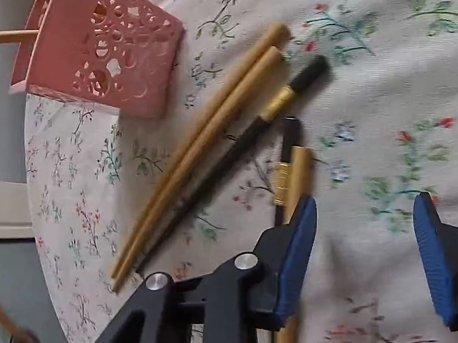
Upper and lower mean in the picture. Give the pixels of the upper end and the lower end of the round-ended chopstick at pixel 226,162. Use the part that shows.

325,58 and 138,271

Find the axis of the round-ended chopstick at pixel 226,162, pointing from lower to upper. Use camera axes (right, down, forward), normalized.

(0.59, -0.64, -0.49)

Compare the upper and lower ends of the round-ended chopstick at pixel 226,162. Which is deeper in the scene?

the lower end

